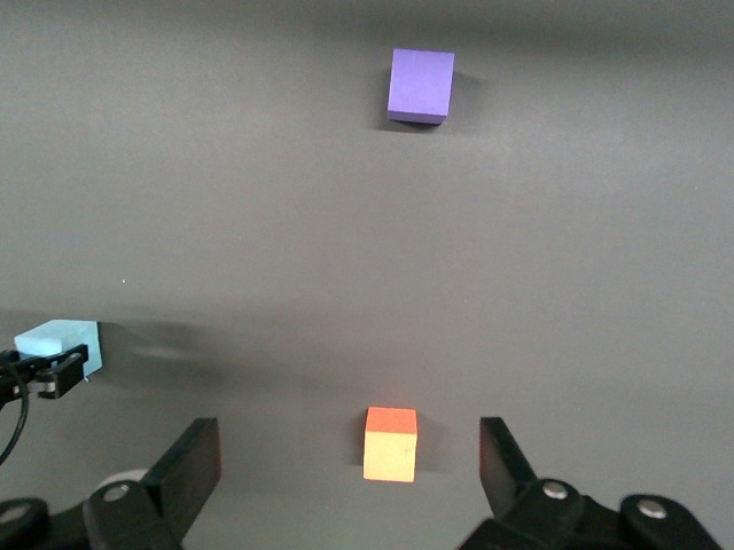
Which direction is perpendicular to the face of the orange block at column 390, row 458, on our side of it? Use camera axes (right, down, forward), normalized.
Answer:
[-0.04, 0.15, -0.99]
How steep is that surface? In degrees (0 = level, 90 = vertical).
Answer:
3°
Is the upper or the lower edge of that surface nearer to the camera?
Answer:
upper
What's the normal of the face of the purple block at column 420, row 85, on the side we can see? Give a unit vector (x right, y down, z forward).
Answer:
[-0.06, 0.18, -0.98]
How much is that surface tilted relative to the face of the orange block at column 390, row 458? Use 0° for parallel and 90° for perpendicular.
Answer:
2°
